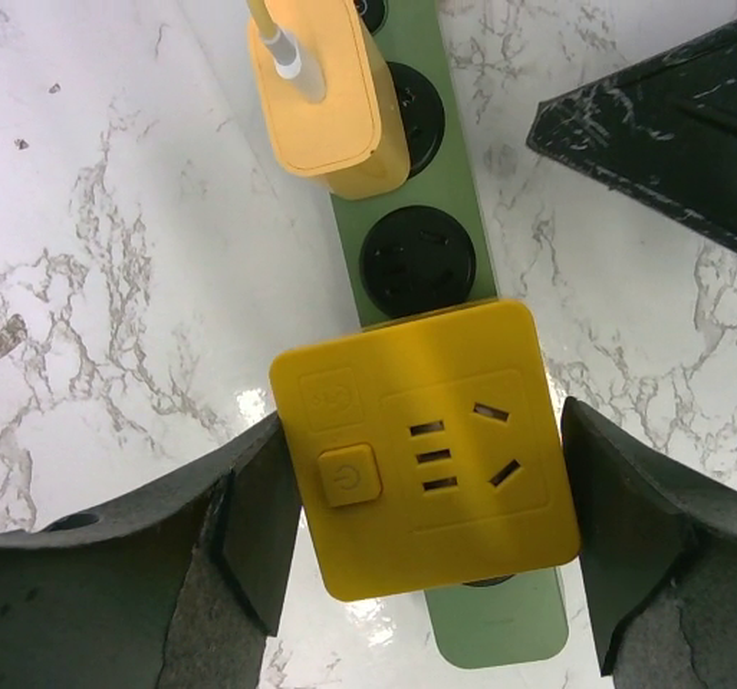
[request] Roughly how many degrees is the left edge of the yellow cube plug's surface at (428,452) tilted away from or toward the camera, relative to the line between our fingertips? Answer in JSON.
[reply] {"direction": "away", "degrees": 2}
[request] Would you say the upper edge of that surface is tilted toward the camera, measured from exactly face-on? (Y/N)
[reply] Y
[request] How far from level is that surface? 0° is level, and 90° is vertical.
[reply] 8 degrees
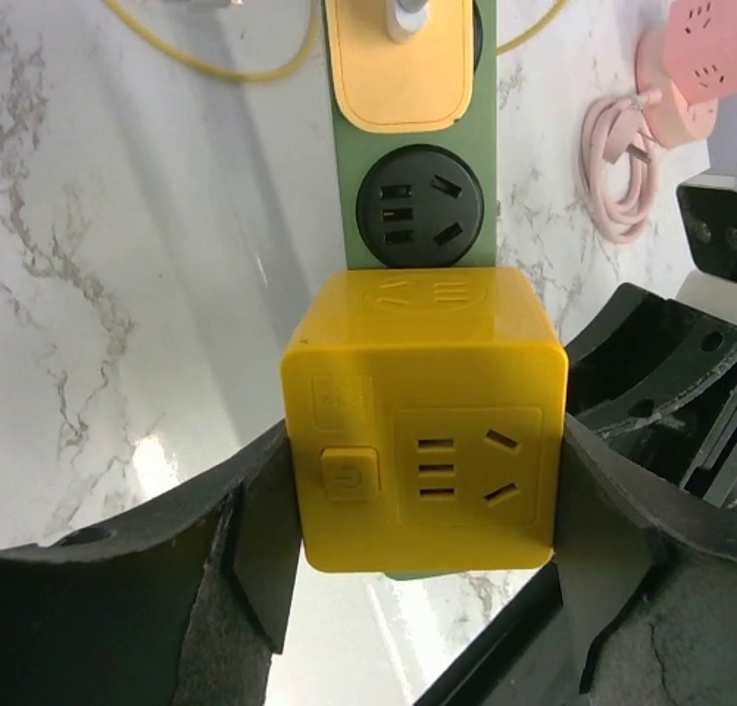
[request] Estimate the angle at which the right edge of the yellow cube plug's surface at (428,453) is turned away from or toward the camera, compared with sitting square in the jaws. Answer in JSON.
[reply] {"direction": "toward", "degrees": 1}
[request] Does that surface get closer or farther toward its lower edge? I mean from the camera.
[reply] Farther
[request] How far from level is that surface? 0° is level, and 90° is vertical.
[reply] 47 degrees
